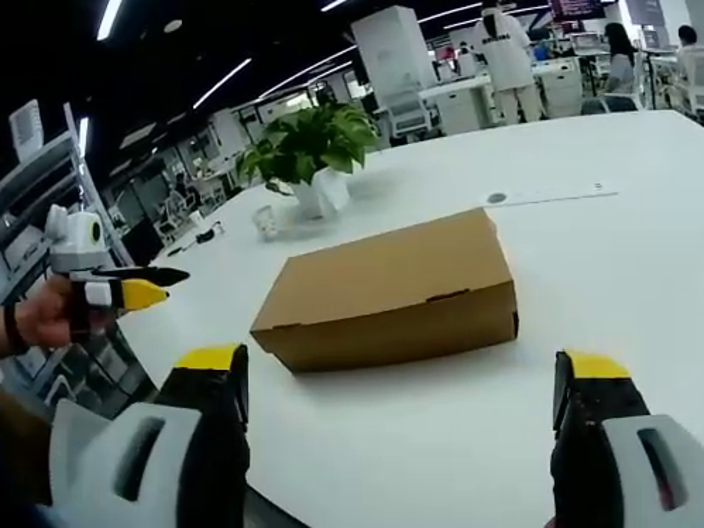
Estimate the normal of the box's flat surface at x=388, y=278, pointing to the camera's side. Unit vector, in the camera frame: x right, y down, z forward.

x=-0.40, y=-0.77, z=-0.50

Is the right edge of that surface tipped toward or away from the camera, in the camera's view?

toward

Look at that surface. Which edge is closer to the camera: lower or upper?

lower

